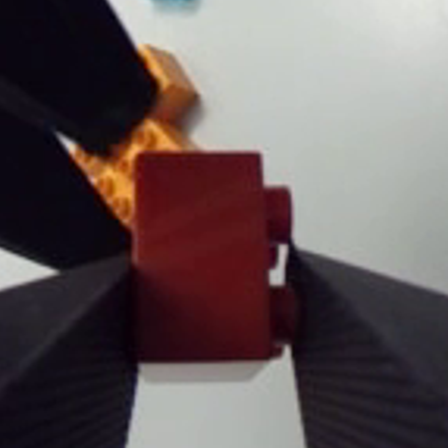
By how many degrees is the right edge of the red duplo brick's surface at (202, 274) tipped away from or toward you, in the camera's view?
0°

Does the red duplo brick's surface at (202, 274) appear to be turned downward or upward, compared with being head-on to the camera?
up

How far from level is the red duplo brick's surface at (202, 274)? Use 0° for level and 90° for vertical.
43°

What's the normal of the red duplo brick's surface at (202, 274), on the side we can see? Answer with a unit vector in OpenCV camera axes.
x=0.03, y=-0.23, z=-0.97

